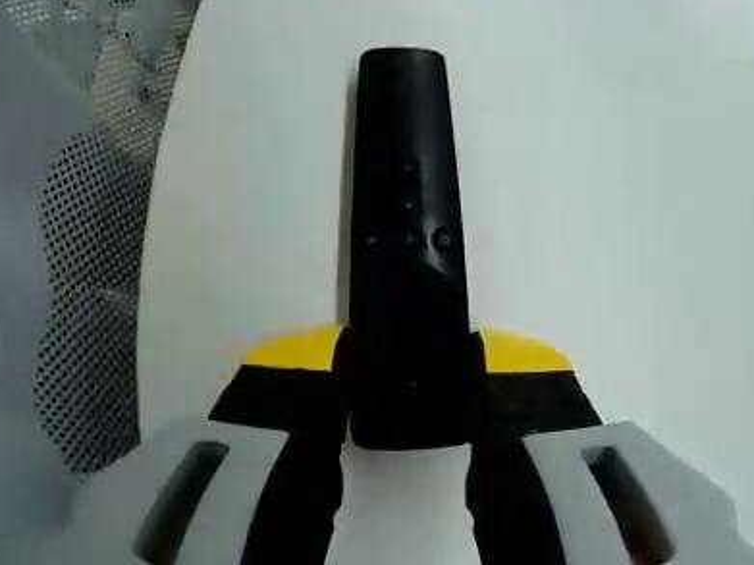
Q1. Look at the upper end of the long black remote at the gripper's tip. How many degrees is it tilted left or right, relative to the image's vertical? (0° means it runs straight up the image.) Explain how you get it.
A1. Ends: upper (399, 48); lower (412, 448)
Result: 2° left

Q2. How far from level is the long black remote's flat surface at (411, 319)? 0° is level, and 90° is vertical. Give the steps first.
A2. Normal (right, down, forward): x=-0.06, y=-0.22, z=-0.97
Up: x=-0.03, y=-0.19, z=-0.98
Result: 3°

